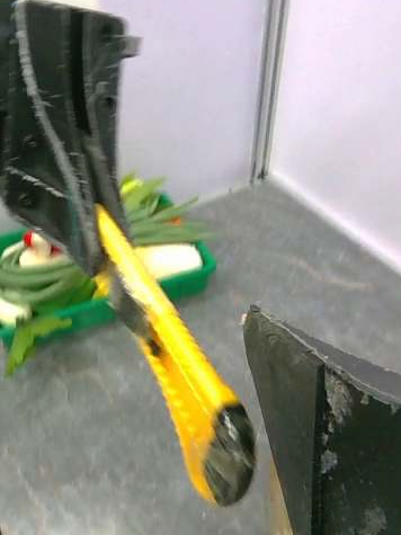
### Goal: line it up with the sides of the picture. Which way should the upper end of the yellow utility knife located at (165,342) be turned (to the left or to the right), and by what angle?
Turn it 28° right.

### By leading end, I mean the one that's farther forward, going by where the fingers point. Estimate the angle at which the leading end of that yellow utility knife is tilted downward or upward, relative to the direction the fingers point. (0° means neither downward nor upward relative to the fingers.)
4° down.

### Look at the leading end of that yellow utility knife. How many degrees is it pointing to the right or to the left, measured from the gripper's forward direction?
21° left.

